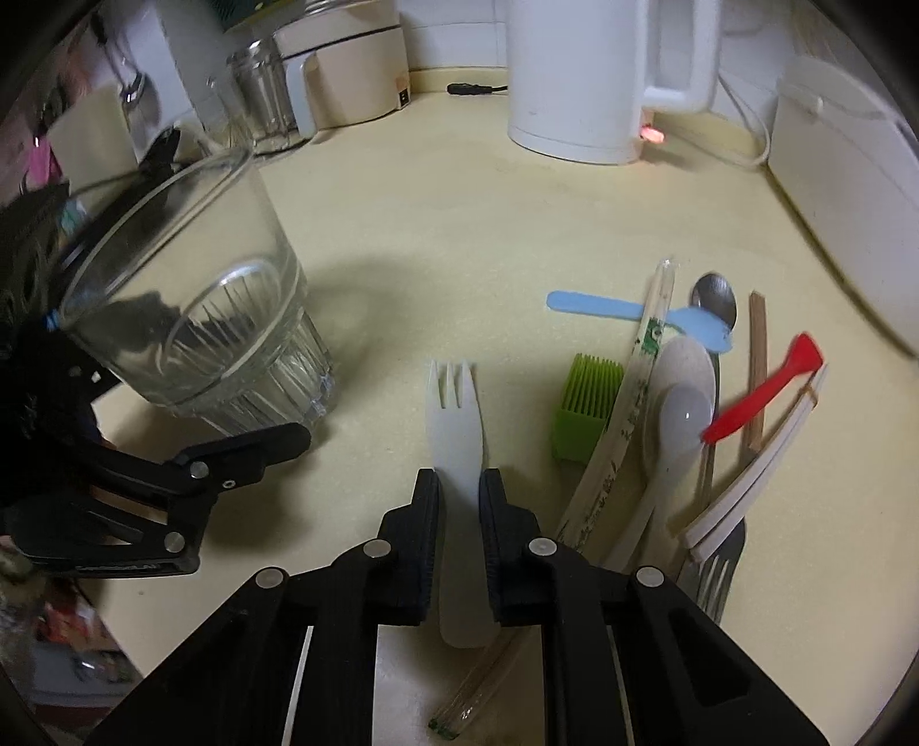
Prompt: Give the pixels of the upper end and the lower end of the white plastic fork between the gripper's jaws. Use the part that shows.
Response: 451,360 and 467,647

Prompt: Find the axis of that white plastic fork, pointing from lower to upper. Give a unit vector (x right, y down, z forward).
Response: [-0.06, -0.84, 0.53]

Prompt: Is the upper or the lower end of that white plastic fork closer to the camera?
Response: lower

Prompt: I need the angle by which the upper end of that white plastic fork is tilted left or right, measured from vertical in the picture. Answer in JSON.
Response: {"direction": "left", "degrees": 3}

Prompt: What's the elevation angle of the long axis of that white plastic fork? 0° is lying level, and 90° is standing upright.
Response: 0 degrees

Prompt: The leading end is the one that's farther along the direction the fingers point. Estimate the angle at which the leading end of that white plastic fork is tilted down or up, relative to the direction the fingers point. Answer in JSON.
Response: {"direction": "up", "degrees": 46}

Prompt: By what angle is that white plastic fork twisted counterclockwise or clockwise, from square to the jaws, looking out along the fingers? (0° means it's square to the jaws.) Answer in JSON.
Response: {"direction": "counterclockwise", "degrees": 4}

